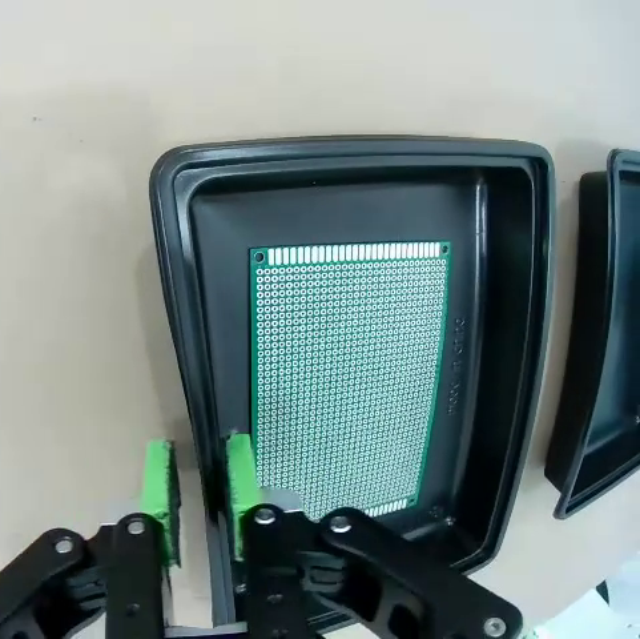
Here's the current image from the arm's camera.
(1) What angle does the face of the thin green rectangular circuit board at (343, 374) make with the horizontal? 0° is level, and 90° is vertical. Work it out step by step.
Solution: Normal (right, down, forward): [0.41, 0.27, -0.87]
Up: [0.41, 0.26, -0.88]
Result: 1 degree.
